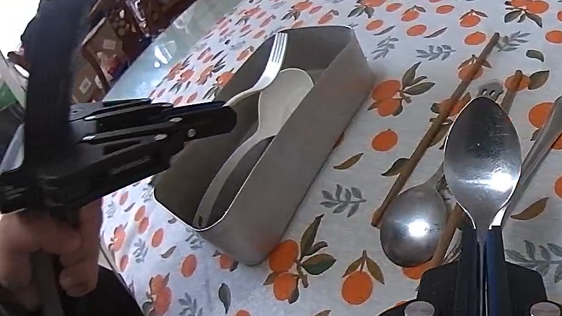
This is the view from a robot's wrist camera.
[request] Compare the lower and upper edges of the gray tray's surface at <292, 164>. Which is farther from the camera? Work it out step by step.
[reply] Normal (right, down, forward): x=0.67, y=0.19, z=-0.72
Result: Lower
